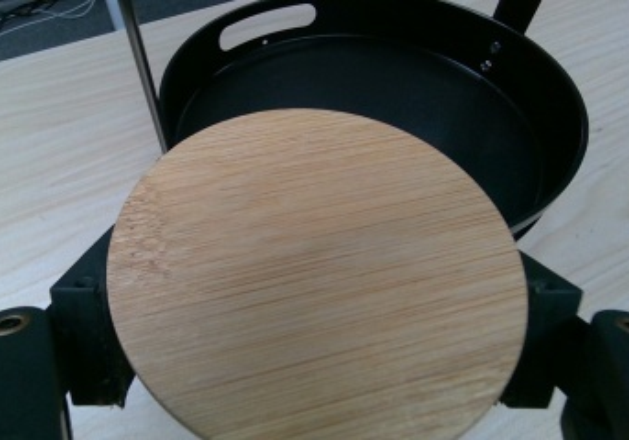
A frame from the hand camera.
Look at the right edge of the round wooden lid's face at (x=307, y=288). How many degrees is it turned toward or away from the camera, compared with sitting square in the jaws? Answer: Away from the camera by 1 degree
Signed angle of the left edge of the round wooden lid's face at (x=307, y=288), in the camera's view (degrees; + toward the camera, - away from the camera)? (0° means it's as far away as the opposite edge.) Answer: 7
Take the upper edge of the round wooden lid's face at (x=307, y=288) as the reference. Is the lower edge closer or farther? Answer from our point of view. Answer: Closer
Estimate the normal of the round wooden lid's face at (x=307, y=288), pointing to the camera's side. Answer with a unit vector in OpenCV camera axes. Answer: [0.13, -0.50, -0.86]
